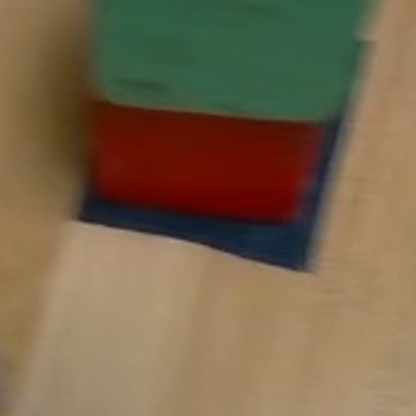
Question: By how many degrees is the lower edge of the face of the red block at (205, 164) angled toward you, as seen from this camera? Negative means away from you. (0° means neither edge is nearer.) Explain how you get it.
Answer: Normal (right, down, forward): x=-0.16, y=0.81, z=-0.57
Result: -53

